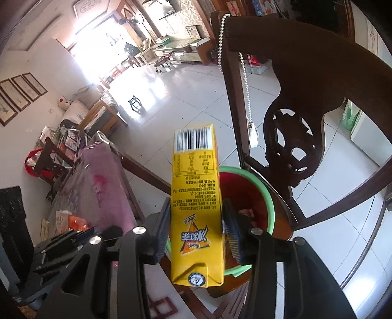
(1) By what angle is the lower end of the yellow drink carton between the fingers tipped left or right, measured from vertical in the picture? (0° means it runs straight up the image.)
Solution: right by 2°
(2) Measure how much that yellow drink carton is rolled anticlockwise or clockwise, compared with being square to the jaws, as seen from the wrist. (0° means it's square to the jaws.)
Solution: anticlockwise by 2°
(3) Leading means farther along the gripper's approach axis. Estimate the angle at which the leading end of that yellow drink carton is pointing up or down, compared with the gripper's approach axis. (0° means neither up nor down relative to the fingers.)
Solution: up by 57°
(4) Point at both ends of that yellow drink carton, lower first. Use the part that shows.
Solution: (200, 287) and (194, 124)
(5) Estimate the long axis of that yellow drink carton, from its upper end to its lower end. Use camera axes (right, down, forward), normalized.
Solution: x=0.03, y=0.93, z=-0.36
